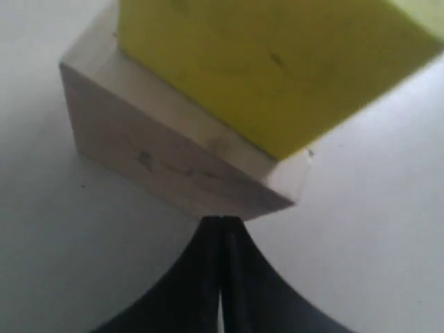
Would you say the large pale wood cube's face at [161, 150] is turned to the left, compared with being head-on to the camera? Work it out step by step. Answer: Normal (right, down, forward): x=-0.43, y=0.81, z=-0.40
Result: Yes
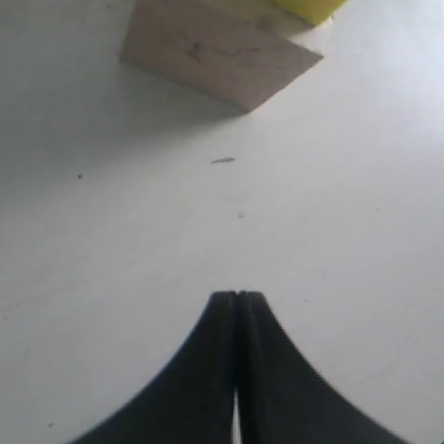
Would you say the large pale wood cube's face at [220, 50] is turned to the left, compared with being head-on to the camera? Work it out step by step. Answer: Normal (right, down, forward): x=-0.23, y=0.96, z=-0.13
Result: Yes
